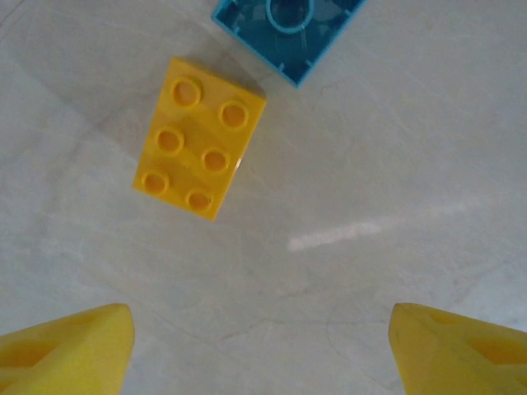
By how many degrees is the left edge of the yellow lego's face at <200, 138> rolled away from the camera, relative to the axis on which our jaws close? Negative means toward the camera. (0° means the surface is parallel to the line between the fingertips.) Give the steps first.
Normal (right, down, forward): [-0.04, 0.40, -0.92]
Line between the fingertips: [1.00, -0.01, 0.01]
Result: 3
